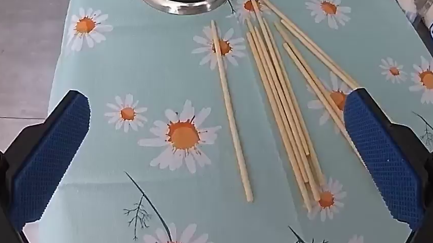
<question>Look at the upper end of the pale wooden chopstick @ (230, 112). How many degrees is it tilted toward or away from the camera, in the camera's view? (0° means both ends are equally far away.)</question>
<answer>28 degrees away.</answer>
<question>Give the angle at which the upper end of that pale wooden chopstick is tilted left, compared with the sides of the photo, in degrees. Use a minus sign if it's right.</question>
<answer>12</answer>
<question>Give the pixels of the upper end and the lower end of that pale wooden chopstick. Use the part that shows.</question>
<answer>(211, 20) and (249, 202)</answer>
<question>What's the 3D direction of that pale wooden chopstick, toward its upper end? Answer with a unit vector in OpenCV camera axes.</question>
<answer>x=-0.16, y=-0.90, z=0.40</answer>
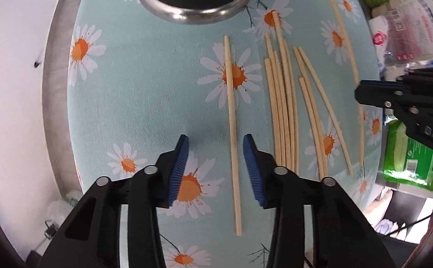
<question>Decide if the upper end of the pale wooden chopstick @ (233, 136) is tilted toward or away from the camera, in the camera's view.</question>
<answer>Toward.</answer>
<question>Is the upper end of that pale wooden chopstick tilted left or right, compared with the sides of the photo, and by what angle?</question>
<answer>4 degrees left.</answer>
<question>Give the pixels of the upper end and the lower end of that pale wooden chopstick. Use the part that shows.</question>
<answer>(225, 35) and (238, 235)</answer>
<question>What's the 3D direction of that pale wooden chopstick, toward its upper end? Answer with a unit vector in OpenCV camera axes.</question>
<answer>x=-0.07, y=-0.98, z=-0.18</answer>
